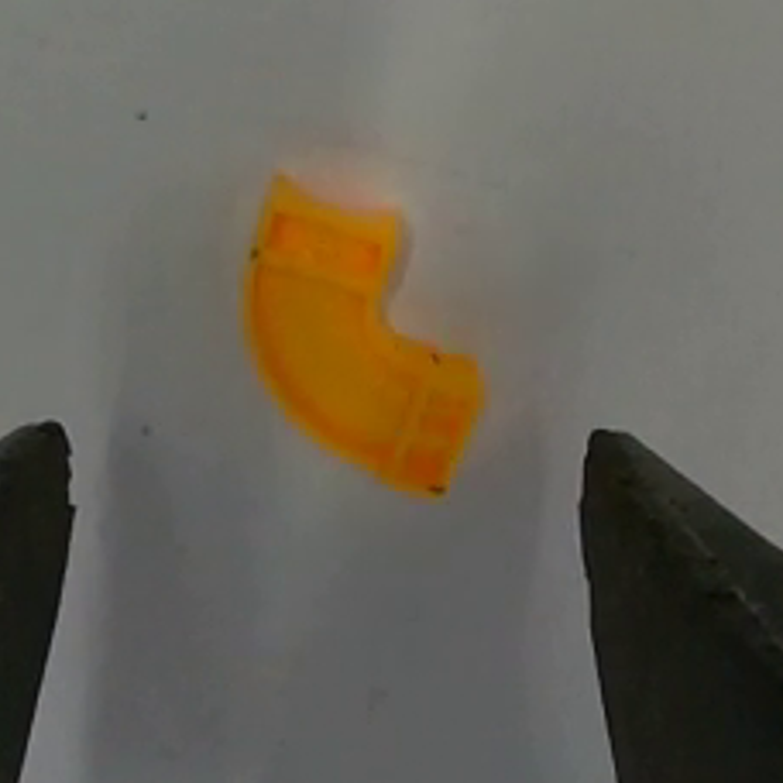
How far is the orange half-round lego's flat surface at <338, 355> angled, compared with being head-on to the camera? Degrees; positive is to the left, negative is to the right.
-5
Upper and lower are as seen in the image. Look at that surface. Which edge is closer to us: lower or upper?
upper
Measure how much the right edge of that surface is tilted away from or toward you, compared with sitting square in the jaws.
6 degrees away
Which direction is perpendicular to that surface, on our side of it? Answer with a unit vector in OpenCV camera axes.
[0.11, 0.35, -0.93]
